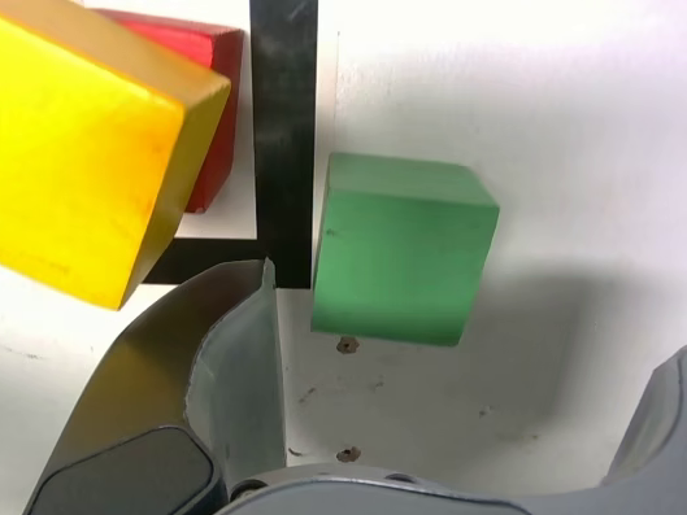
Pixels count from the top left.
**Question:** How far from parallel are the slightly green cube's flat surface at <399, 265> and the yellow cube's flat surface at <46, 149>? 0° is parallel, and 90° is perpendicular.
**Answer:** 3°

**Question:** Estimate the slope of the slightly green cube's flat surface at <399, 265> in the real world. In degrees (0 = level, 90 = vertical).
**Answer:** 2°

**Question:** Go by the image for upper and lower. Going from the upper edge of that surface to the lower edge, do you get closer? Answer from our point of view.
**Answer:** no

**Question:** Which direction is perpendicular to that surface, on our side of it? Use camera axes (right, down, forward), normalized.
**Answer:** x=-0.01, y=0.39, z=-0.92

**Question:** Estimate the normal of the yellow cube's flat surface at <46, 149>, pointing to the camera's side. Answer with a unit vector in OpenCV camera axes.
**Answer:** x=0.04, y=0.40, z=-0.92

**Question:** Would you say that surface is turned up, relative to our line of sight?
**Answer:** no

